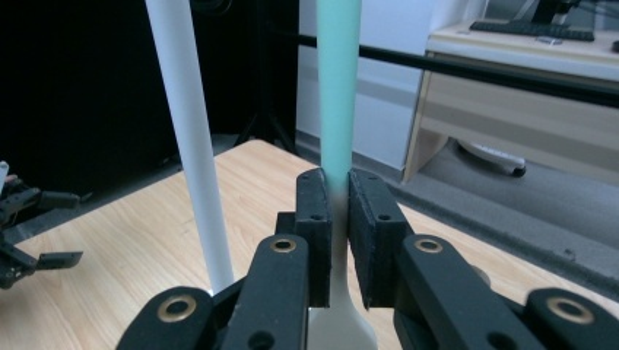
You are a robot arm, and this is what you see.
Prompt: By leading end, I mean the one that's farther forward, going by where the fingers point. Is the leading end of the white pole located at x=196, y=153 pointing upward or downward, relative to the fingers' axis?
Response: Down.

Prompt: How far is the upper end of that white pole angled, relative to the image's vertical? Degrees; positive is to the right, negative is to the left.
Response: -12

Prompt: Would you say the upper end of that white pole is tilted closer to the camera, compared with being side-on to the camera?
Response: Yep.

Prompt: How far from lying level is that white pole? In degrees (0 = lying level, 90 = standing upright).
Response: 90 degrees.

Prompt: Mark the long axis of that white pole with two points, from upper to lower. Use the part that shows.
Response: x=165, y=0 and x=224, y=290

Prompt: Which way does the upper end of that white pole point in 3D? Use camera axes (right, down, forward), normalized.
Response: (0.02, -0.83, -0.56)

